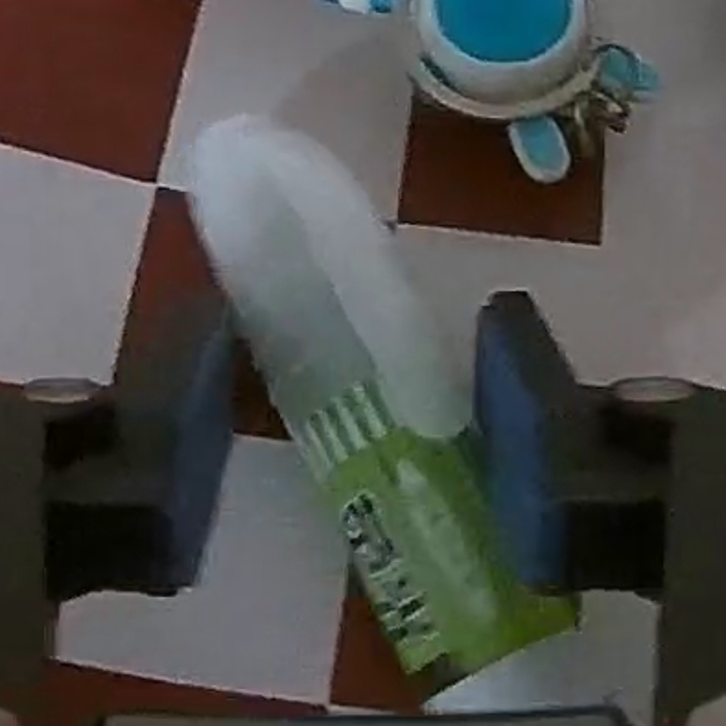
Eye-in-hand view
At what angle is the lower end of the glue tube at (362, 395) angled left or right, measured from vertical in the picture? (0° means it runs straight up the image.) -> 24° right
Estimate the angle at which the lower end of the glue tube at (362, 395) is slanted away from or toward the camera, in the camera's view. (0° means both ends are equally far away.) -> 9° toward the camera
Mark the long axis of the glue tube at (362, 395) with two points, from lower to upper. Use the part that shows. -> (489, 671) and (238, 115)
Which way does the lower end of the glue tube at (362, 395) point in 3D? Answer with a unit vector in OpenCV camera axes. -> (0.40, 0.90, -0.18)
